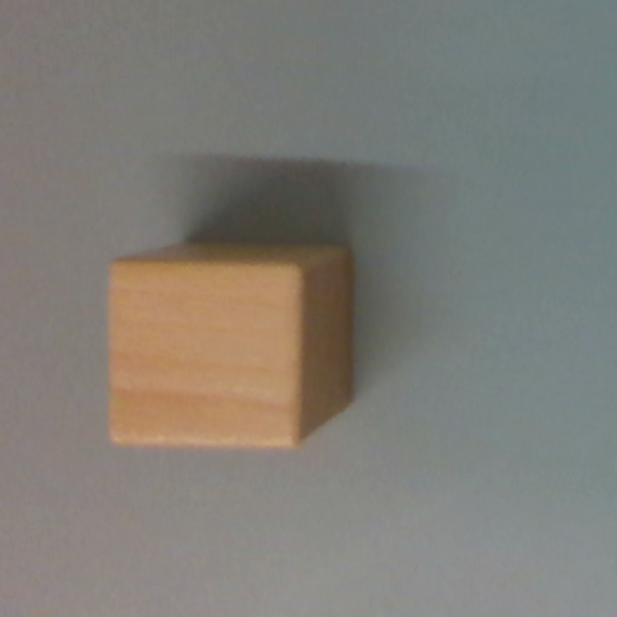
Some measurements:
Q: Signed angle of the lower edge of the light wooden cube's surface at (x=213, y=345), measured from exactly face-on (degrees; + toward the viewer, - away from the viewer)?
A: -9
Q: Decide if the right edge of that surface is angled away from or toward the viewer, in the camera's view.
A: Toward.
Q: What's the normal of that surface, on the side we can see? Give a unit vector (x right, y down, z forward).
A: x=-0.31, y=0.12, z=-0.94
